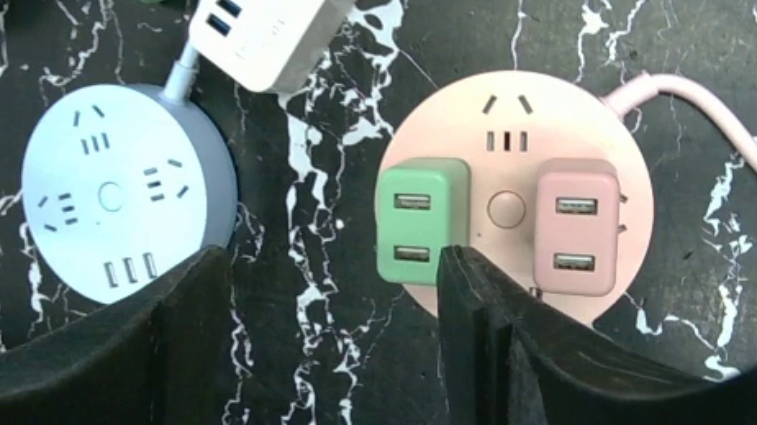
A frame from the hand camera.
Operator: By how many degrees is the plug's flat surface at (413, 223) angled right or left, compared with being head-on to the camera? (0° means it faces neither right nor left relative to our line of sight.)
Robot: 14° left
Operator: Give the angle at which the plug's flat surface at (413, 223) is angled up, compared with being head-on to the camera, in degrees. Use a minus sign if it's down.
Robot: -10
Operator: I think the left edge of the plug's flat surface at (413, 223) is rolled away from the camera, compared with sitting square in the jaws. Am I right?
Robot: yes
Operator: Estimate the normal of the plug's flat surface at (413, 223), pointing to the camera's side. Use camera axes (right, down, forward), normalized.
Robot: [-0.30, 0.15, -0.94]
